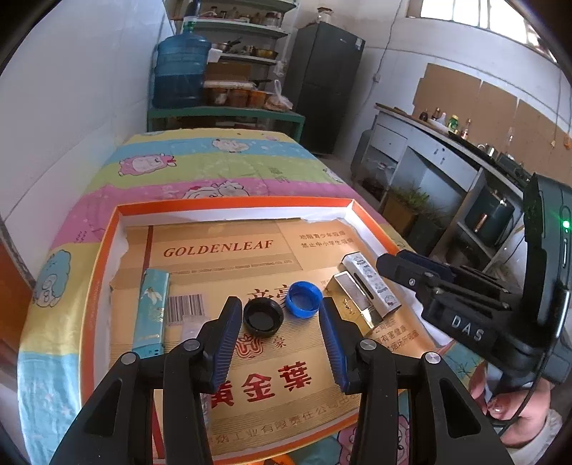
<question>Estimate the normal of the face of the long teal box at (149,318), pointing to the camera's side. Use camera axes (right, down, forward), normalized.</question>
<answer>x=0.31, y=-0.73, z=-0.61</answer>
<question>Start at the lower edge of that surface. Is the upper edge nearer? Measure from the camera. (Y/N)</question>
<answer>N</answer>
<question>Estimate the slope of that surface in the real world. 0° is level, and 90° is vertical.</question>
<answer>6 degrees</answer>
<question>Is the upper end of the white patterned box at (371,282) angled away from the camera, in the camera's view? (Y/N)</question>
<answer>Y</answer>
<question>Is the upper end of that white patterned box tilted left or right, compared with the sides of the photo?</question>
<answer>left</answer>
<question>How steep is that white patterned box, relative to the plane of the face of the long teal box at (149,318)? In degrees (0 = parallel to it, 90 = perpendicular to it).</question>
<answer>3 degrees</answer>
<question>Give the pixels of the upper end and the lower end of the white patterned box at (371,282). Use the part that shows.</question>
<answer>(348,253) and (392,311)</answer>
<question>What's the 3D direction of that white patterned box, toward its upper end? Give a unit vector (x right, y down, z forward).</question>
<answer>x=-0.42, y=-0.64, z=0.64</answer>
